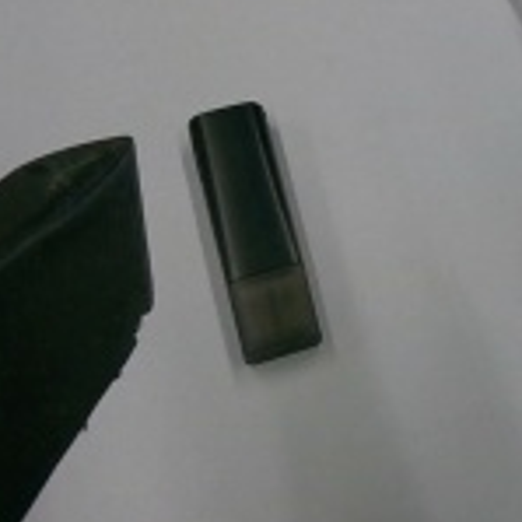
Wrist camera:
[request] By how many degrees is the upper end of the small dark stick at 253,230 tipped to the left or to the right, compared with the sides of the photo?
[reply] to the left by 15°
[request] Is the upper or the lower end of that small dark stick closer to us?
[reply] the lower end
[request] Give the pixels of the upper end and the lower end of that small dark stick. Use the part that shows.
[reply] 220,108 and 286,354
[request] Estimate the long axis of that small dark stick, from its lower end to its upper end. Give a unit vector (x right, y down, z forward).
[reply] [-0.25, -0.87, 0.43]
